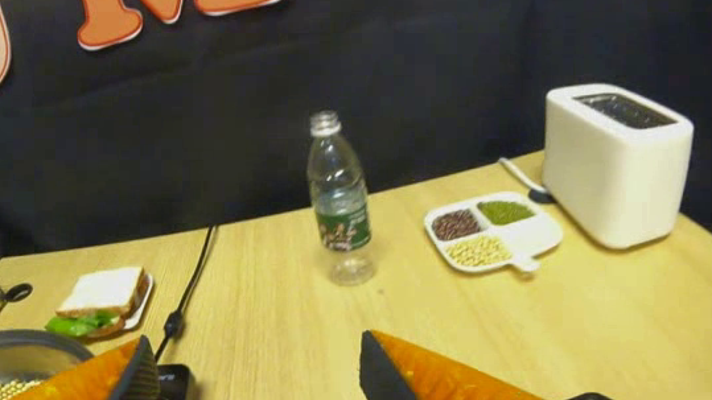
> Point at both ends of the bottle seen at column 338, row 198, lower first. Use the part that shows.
column 351, row 284 and column 323, row 111
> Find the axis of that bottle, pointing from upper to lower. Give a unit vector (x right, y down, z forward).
[0.13, 0.95, 0.30]
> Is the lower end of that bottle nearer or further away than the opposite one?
further away
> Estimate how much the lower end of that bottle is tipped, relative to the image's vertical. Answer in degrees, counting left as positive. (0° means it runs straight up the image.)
-9
